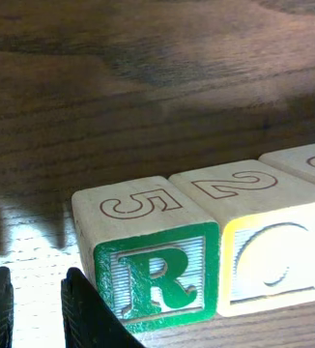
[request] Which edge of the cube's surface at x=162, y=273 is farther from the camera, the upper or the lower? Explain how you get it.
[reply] Normal (right, down, forward): x=0.40, y=0.25, z=-0.88
Result: the lower edge
